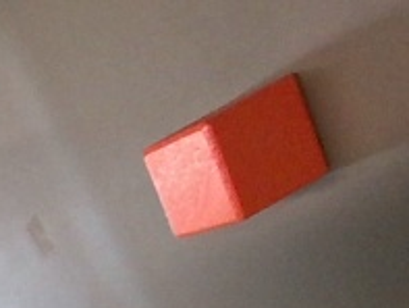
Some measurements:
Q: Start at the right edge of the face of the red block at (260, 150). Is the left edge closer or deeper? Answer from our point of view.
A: closer
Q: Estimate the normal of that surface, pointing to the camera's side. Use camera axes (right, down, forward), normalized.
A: [0.54, -0.23, -0.81]
